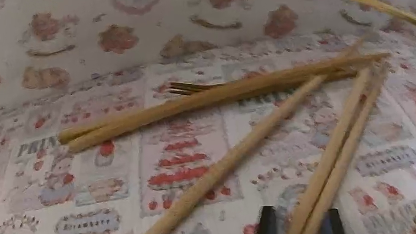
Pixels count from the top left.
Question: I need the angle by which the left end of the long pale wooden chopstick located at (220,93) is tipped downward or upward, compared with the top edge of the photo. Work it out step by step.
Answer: Ends: left (62,149); right (386,54)
Result: 16° down

